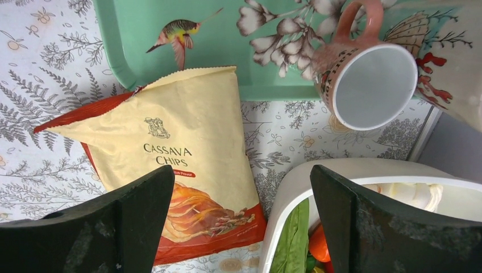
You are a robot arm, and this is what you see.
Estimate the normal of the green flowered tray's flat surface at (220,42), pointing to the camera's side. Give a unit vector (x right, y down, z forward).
x=0.09, y=0.47, z=-0.88
